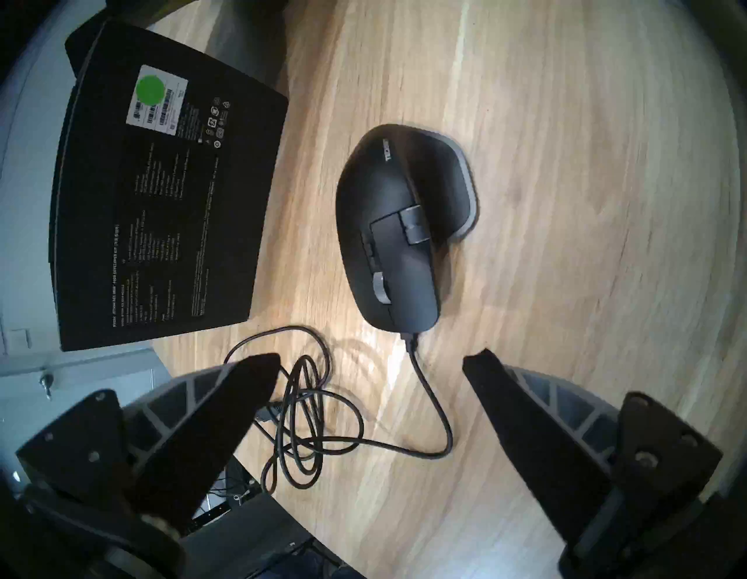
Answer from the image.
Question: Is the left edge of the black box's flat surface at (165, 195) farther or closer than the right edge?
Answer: Closer

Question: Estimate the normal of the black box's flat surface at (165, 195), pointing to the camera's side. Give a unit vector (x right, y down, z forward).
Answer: [0.82, 0.32, -0.47]

